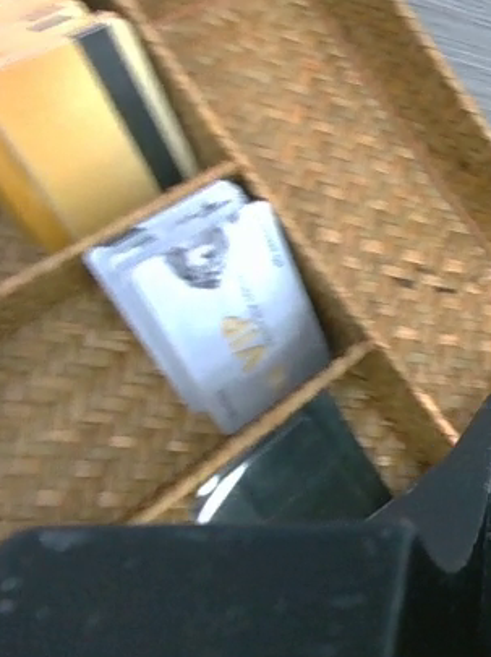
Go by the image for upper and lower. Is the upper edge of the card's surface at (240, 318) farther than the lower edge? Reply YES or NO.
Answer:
NO
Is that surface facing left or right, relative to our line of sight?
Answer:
Right.
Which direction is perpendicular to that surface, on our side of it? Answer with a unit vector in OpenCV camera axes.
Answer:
(0.39, 0.41, -0.83)
